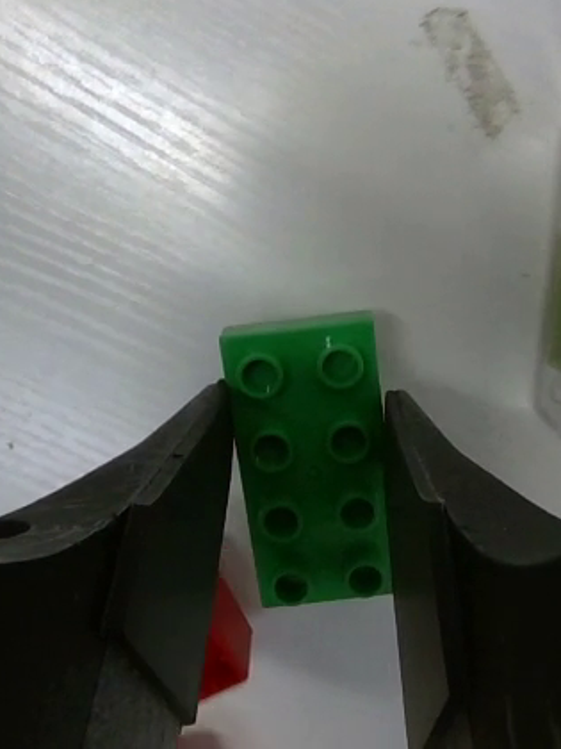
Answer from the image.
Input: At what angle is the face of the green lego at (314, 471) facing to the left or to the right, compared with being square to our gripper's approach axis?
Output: To the right by 2°.
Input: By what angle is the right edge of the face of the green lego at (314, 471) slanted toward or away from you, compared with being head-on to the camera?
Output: Toward me by 1°.
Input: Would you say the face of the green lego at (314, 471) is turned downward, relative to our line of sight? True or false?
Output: True.
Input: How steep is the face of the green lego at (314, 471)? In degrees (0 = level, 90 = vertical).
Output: 3°.
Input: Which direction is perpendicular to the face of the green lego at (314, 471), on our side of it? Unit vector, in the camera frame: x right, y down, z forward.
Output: (-0.06, 0.24, -0.97)
